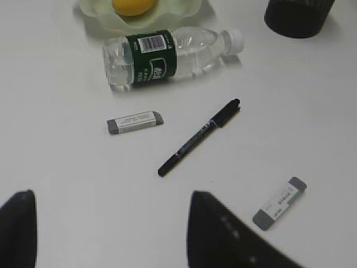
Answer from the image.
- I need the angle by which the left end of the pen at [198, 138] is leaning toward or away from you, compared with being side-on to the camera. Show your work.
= Ends: left [158, 174]; right [239, 101]
Axis, right to left (right, down, forward): x=-0.64, y=0.57, z=-0.52
Result: Toward by 33°
